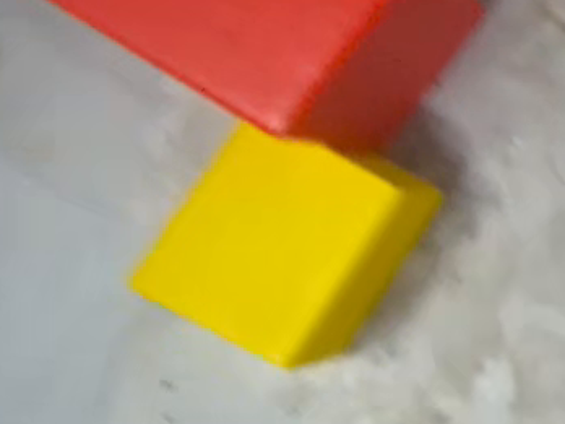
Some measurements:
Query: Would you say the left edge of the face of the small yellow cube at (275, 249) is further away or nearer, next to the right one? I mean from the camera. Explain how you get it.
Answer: Normal (right, down, forward): (-0.50, -0.04, -0.86)
Result: further away
